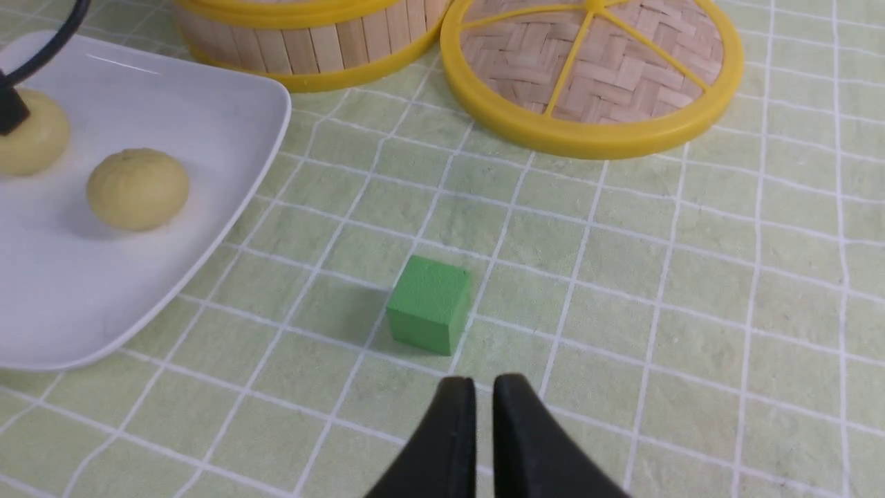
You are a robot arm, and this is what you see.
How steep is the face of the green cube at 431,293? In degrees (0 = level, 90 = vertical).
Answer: 1°
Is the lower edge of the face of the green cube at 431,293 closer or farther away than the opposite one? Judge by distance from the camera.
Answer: closer
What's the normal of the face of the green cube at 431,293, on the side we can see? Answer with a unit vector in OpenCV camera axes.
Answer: x=-0.01, y=-0.60, z=-0.80
